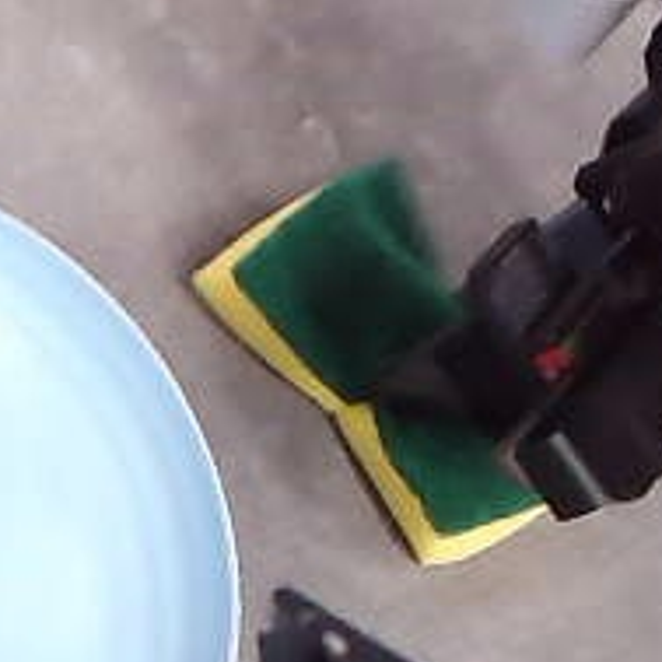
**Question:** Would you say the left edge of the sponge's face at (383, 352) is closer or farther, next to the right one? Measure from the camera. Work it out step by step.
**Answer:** Normal (right, down, forward): x=-0.26, y=0.01, z=-0.97
Result: Farther.

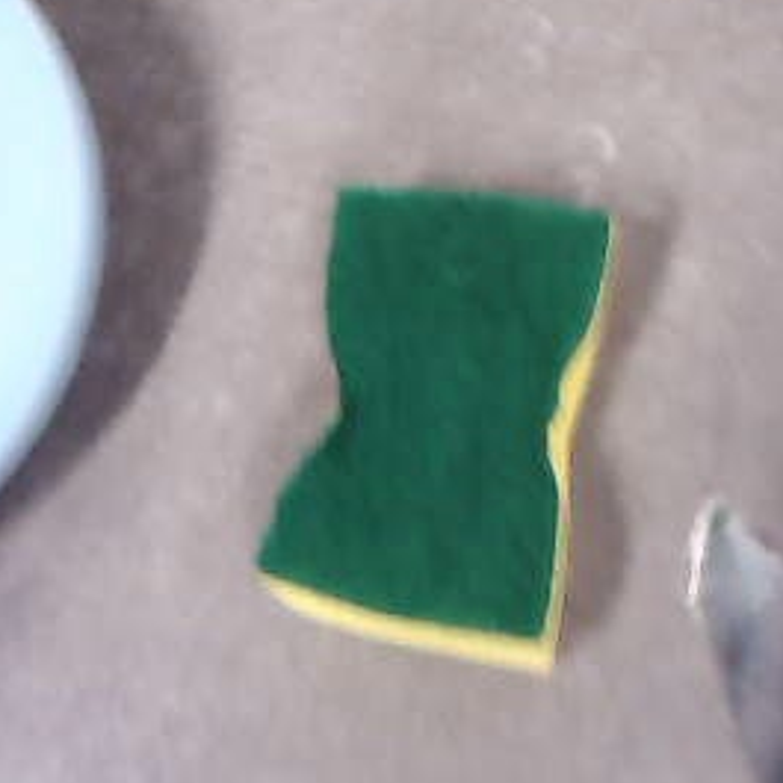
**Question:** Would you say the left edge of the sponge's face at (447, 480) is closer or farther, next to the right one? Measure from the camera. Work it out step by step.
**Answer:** Normal (right, down, forward): x=-0.19, y=-0.24, z=-0.95
Result: Farther.

